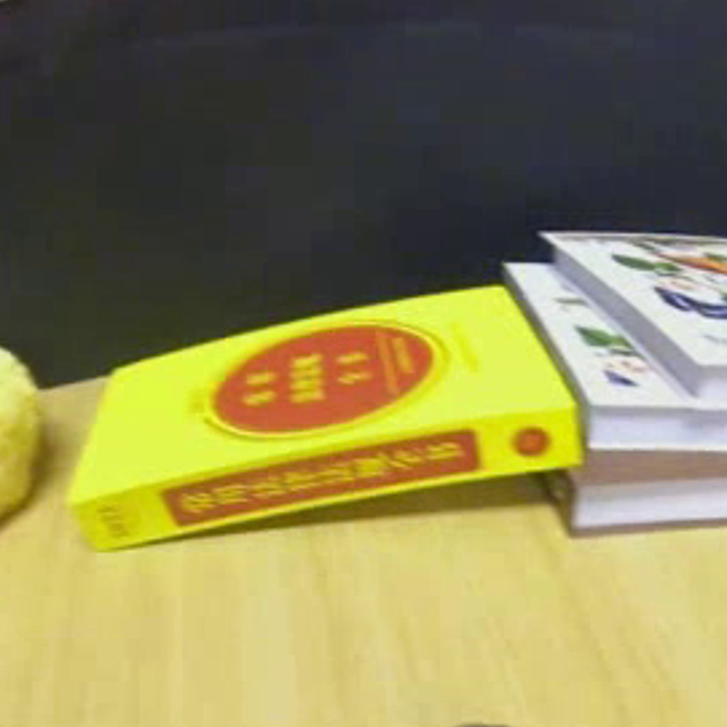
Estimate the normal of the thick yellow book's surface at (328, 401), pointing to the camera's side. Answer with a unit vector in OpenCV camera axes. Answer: x=-0.25, y=-0.86, z=-0.44
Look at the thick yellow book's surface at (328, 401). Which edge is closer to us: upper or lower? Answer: lower
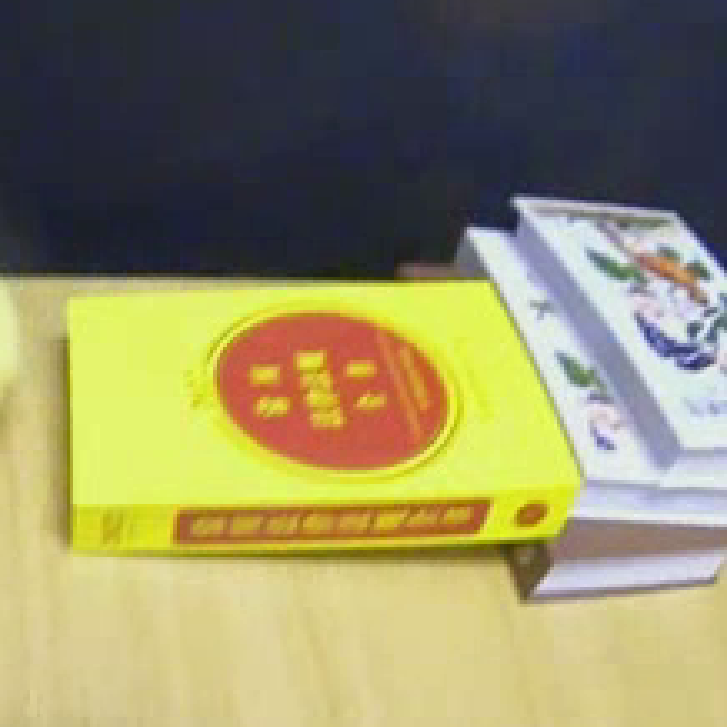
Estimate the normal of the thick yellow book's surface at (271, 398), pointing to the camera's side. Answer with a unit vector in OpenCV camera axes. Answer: x=0.13, y=-0.77, z=-0.62
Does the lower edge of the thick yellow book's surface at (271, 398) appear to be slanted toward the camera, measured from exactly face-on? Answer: yes
